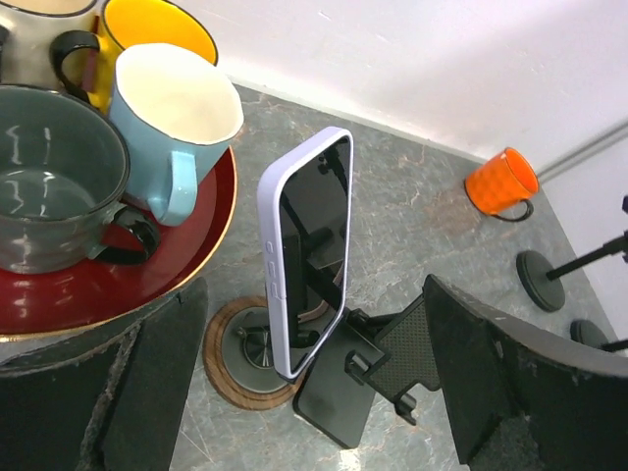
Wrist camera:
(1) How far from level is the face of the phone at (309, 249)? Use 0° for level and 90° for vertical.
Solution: 52 deg.
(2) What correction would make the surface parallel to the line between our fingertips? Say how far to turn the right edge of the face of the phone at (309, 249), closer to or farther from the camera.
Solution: Turn it closer to the camera by 60 deg.
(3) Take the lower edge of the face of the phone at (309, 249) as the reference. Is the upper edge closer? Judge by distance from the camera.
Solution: Yes.
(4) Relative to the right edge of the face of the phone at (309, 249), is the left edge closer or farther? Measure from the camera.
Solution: Closer.
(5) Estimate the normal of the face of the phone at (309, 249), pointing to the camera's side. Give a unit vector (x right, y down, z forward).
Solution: x=0.86, y=0.31, z=-0.41
